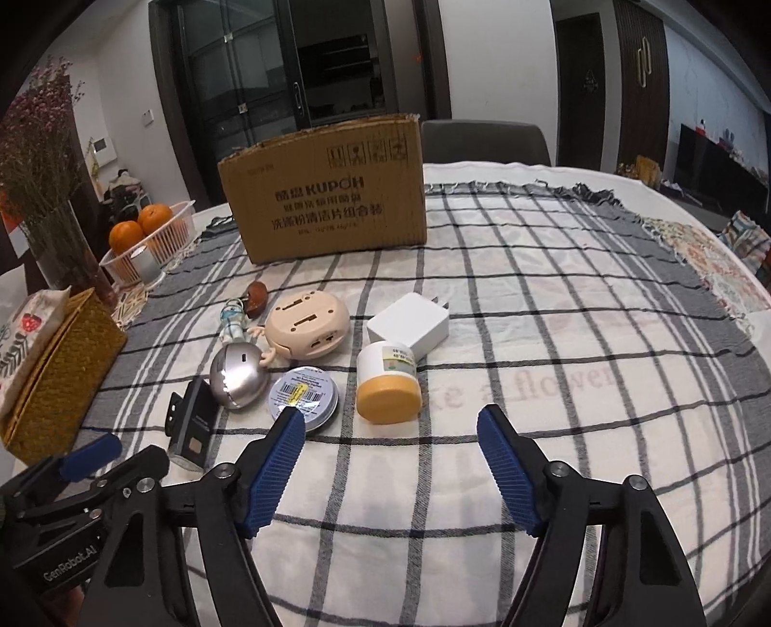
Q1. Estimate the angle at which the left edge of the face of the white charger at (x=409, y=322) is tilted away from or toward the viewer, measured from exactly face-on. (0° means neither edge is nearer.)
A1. 6° away from the viewer.

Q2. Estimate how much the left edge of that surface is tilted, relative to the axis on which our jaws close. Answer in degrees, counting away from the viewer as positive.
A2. 7

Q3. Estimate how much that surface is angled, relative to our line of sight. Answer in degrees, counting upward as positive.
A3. 46

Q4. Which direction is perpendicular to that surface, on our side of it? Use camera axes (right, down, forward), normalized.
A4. (-0.13, -0.74, -0.66)

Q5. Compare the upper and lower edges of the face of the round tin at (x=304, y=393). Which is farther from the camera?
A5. The upper edge.

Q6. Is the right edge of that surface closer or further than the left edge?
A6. Closer.

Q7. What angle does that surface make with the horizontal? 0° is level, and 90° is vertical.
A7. 1°.

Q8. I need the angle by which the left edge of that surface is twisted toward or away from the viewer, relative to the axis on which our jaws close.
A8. 7° away from the viewer.

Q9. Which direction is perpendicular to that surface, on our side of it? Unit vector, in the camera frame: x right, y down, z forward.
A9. (-0.13, -0.73, -0.67)

